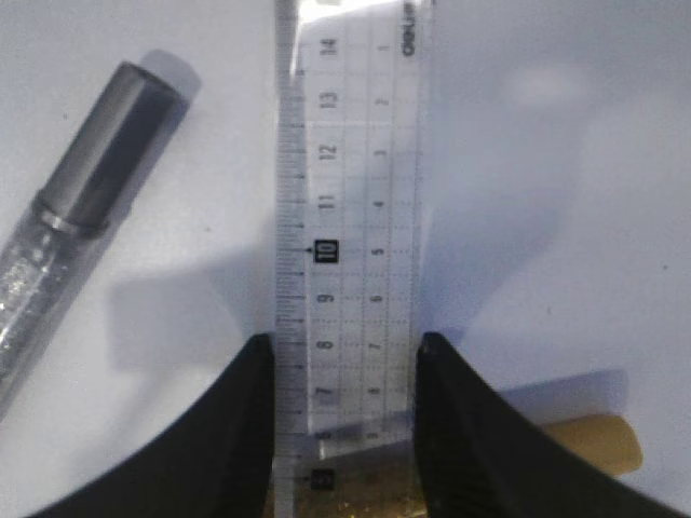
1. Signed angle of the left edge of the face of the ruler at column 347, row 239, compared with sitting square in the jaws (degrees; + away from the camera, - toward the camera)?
-1
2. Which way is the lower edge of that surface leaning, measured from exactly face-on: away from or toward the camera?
Away from the camera.
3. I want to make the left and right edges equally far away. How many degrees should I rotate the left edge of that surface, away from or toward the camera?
Turn it 3 degrees away from the camera.
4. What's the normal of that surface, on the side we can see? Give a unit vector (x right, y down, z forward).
x=0.05, y=0.25, z=-0.97
